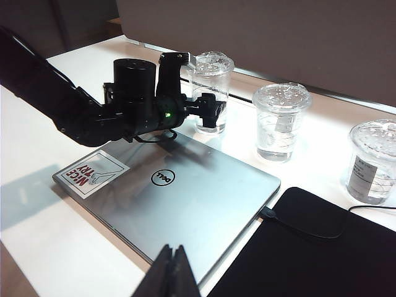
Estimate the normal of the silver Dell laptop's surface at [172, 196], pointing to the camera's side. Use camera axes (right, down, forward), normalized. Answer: [-0.06, -0.79, -0.61]
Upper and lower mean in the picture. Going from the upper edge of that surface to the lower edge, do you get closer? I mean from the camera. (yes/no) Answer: yes
